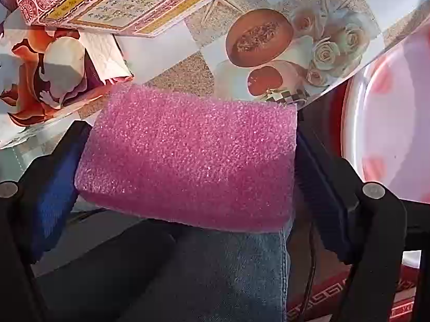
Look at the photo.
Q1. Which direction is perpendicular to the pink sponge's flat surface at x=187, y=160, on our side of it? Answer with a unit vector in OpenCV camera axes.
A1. x=0.03, y=-0.34, z=-0.94

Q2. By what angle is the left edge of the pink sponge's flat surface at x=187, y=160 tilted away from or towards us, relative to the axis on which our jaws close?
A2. away by 2°

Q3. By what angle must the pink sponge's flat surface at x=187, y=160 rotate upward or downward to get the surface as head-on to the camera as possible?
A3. turn it down by 20°

